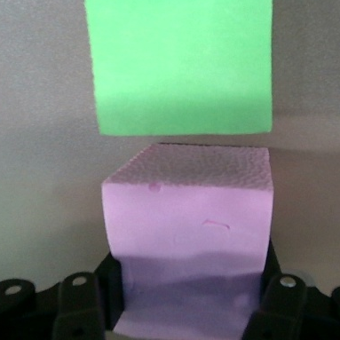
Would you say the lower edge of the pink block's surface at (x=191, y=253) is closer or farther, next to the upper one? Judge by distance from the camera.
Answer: Farther
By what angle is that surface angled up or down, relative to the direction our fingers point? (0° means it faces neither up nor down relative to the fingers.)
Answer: 10° down
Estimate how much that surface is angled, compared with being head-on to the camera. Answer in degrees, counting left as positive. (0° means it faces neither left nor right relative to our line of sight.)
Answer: 12
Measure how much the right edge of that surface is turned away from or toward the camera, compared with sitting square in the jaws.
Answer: 6° toward the camera
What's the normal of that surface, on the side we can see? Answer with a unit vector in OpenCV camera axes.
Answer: (-0.23, 0.37, -0.90)
